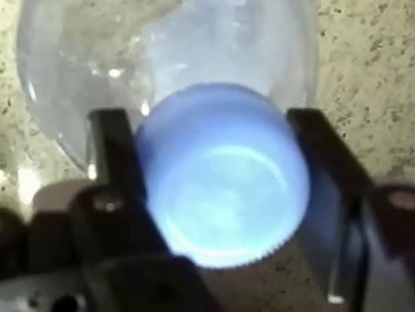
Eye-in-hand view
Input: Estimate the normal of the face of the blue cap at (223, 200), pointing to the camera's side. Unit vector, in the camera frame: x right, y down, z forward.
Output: [0.27, 0.30, -0.91]
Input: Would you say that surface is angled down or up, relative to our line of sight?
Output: down
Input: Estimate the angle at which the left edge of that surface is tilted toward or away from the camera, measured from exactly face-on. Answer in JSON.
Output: {"direction": "toward", "degrees": 18}
